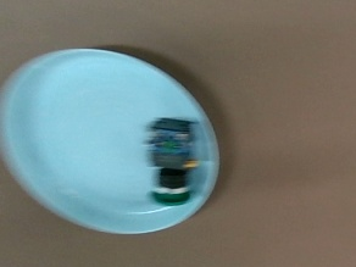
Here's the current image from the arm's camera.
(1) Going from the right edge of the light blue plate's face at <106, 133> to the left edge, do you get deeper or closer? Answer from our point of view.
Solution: Deeper
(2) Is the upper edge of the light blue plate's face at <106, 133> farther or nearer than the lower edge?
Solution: Nearer
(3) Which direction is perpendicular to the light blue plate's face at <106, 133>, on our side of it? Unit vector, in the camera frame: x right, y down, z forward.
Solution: (-0.29, 0.36, -0.88)
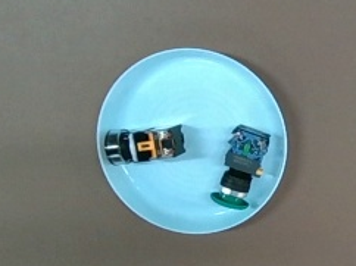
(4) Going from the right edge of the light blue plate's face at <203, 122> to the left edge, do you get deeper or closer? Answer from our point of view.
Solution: Deeper
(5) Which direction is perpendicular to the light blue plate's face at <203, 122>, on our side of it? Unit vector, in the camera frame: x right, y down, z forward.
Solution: (-0.30, 0.14, -0.94)
